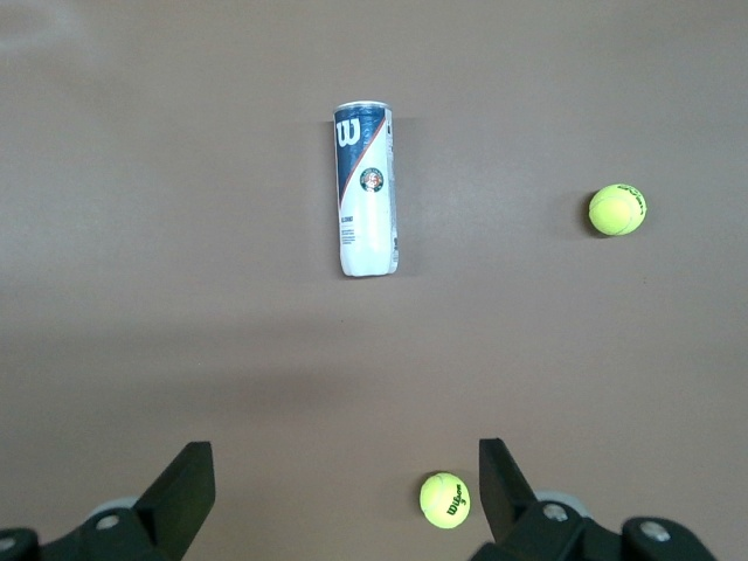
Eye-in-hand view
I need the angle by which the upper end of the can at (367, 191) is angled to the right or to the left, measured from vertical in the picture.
3° left
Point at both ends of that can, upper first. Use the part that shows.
(363, 101) and (371, 275)
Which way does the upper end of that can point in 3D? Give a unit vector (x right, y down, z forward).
x=-0.05, y=-1.00, z=-0.07
